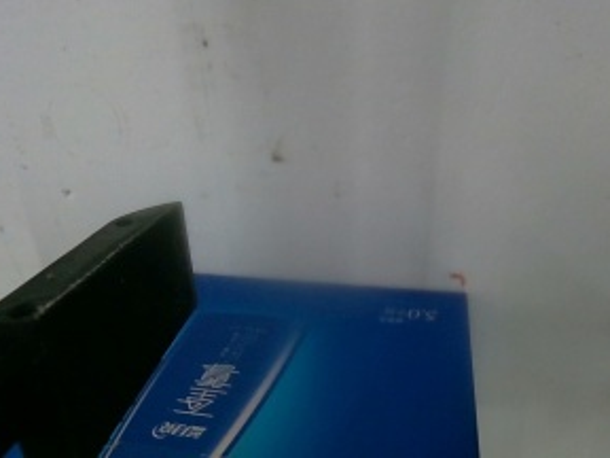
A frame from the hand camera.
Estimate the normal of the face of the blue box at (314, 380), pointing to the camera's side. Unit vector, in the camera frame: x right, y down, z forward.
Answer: (-0.06, -0.91, -0.41)
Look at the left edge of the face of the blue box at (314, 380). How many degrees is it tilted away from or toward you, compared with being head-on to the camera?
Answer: 5 degrees away from me
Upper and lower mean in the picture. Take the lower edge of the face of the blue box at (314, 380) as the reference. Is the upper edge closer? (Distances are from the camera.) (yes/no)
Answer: no
